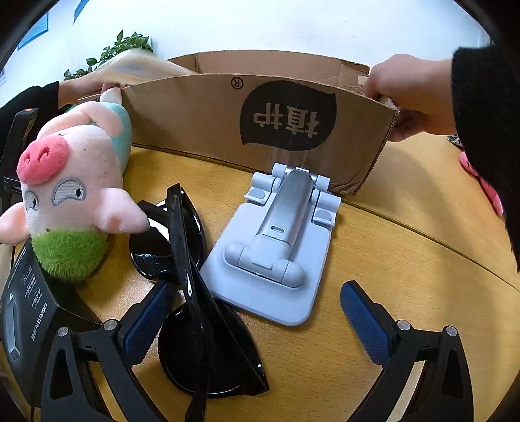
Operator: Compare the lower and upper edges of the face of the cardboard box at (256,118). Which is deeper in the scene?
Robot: lower
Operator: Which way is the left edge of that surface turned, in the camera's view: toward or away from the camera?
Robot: away
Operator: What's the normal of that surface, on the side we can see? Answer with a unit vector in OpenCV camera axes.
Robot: x=-0.39, y=0.70, z=-0.60
